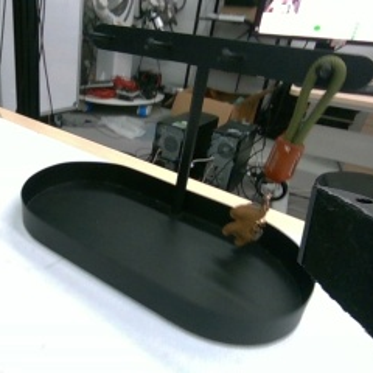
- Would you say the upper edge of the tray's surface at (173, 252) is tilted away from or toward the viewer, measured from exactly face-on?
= away from the viewer
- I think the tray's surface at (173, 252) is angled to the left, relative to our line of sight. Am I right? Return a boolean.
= false
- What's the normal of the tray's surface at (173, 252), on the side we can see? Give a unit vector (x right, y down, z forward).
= (0.18, -0.87, -0.46)
